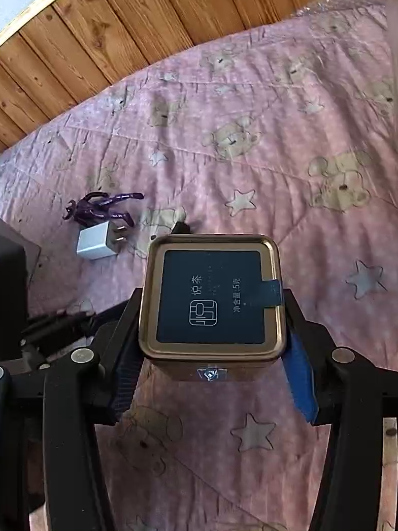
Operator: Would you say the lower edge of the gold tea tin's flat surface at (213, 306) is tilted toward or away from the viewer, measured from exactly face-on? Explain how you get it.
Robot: Normal (right, down, forward): x=-0.07, y=-0.47, z=-0.88
Result: Toward
